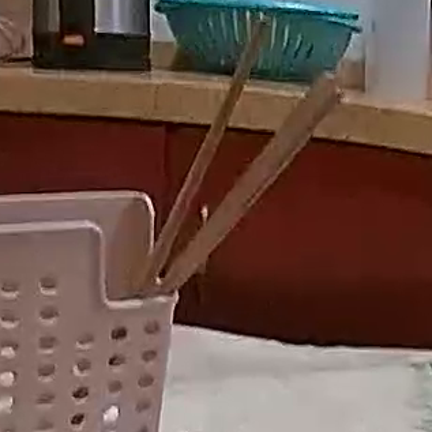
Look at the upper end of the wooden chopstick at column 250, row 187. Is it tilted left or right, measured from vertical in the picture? right
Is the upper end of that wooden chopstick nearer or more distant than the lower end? nearer
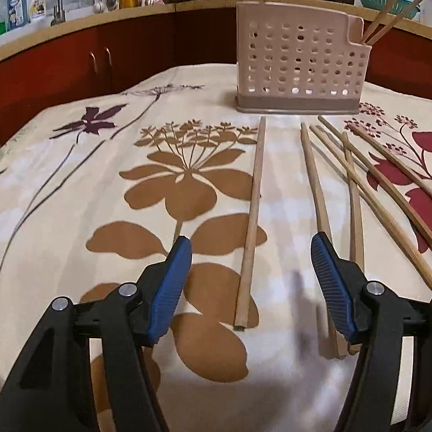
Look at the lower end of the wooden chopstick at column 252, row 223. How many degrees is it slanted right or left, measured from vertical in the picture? left by 6°
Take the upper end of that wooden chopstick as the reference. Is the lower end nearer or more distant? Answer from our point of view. nearer
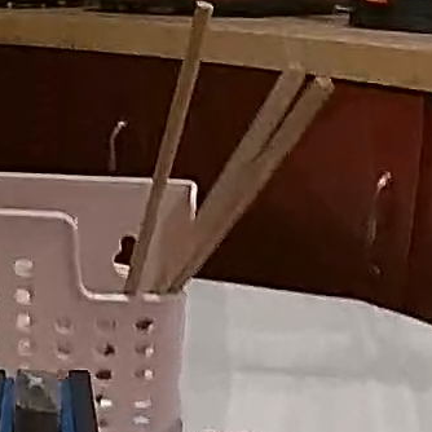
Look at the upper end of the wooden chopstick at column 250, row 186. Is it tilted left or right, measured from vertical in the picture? right
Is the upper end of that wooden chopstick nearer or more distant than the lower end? nearer
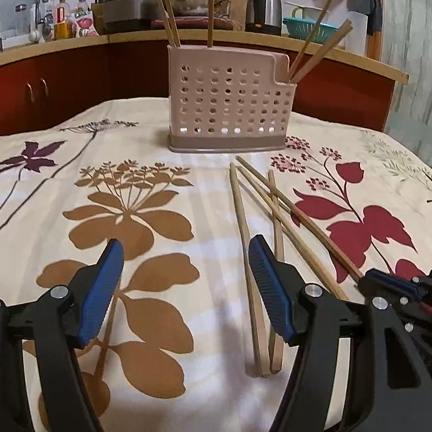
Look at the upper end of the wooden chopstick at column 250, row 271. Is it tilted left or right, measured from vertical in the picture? left
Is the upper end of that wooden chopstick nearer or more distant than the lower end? more distant
